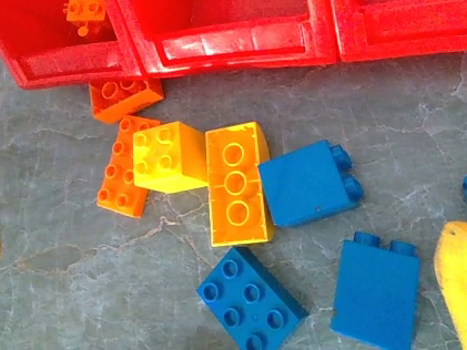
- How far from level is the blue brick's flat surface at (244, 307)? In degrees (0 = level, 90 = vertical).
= 2°
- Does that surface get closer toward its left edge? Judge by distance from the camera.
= no
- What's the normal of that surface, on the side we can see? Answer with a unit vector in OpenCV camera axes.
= x=-0.38, y=-0.15, z=-0.91
